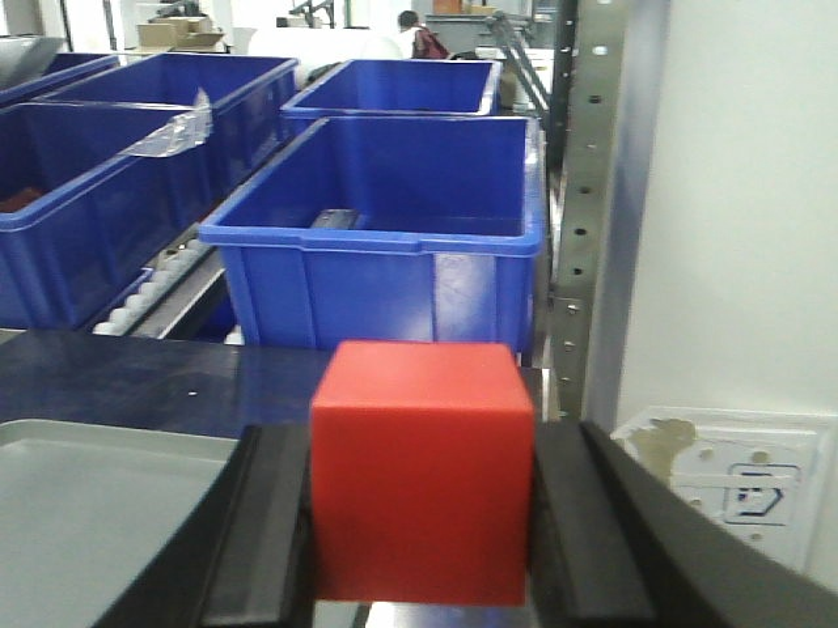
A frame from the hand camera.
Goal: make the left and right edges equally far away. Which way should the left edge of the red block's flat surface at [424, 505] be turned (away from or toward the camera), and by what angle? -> turn it away from the camera by 6°
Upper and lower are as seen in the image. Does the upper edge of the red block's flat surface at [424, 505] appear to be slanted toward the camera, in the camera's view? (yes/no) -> yes
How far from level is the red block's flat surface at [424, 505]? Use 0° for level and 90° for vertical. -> 89°
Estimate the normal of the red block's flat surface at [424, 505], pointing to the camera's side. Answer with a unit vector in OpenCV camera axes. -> [0.08, 0.41, -0.91]
